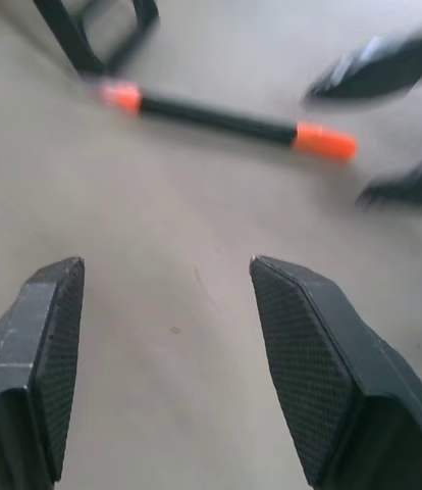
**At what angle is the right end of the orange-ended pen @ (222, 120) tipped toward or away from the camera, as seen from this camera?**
9 degrees away

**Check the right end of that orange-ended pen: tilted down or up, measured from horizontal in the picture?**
down

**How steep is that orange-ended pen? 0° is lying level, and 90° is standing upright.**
1 degree

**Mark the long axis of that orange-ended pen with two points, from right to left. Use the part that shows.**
(356, 151) and (99, 92)

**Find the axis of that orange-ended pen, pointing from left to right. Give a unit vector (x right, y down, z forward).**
x=0.96, y=0.22, z=0.19

